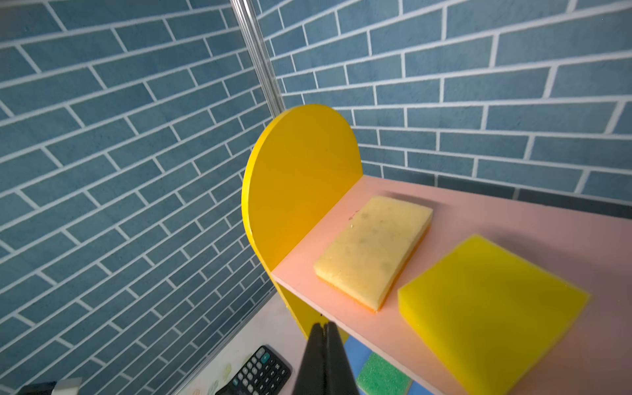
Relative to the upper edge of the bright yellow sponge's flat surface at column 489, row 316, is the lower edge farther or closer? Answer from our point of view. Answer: Closer.
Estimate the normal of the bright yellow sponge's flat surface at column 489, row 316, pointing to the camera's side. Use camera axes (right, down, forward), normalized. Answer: (-0.30, -0.77, -0.57)
